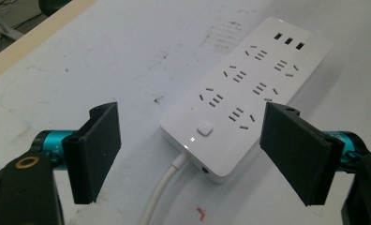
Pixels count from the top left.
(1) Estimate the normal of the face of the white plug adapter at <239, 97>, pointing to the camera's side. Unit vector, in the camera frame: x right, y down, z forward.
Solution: (-0.04, -0.52, -0.85)
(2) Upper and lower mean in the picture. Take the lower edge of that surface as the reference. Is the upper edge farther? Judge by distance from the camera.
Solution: yes
